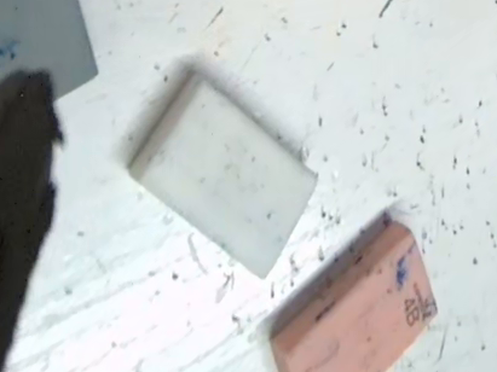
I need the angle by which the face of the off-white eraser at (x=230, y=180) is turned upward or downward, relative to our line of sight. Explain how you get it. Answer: Normal (right, down, forward): (0.42, 0.26, -0.87)
Result: down by 16 deg
